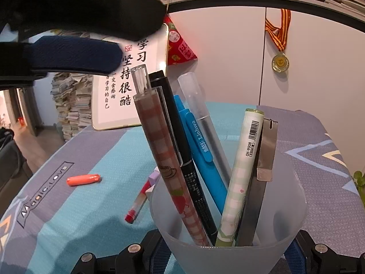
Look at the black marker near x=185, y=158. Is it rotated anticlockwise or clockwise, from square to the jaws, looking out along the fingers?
anticlockwise
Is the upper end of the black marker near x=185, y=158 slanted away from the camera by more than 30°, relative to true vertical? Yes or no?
no
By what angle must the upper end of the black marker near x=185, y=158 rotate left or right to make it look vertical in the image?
turn it 17° right
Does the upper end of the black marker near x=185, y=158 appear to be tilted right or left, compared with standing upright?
left
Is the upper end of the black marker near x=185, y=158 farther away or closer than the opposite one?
closer
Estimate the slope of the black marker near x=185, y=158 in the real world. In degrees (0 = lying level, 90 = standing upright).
69°
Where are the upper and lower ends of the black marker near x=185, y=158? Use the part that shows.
x=161, y=70 and x=216, y=244
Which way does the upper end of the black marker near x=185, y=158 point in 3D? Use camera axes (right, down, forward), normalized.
[-0.28, -0.95, -0.14]
